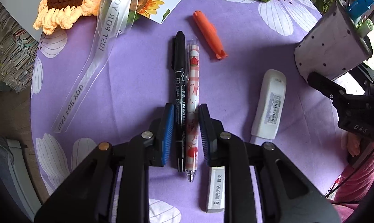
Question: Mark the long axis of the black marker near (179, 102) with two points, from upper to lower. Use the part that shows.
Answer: (178, 31) and (182, 171)

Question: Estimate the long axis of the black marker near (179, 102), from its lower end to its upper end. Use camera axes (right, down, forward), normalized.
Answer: [-0.03, -1.00, 0.08]

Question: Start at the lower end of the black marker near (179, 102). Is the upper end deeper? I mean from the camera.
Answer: Yes

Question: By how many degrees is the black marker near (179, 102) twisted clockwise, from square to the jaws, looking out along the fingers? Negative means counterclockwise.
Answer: -2

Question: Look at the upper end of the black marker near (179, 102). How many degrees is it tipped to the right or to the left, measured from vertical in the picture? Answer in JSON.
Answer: {"direction": "left", "degrees": 1}

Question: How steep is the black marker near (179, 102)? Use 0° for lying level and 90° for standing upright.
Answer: 2°

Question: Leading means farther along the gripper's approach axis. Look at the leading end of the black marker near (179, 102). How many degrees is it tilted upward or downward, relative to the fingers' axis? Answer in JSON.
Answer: {"direction": "up", "degrees": 54}

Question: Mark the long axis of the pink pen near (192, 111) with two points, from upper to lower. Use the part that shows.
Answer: (194, 40) and (190, 182)

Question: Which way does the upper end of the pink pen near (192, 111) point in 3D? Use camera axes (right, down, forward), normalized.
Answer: [0.03, -1.00, 0.07]

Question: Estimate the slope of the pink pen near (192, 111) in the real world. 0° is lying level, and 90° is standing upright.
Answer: 2°

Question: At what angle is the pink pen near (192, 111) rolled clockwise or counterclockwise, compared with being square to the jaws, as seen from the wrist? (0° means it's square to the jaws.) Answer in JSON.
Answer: {"direction": "CW", "degrees": 2}

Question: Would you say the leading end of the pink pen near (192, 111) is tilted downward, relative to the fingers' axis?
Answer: No

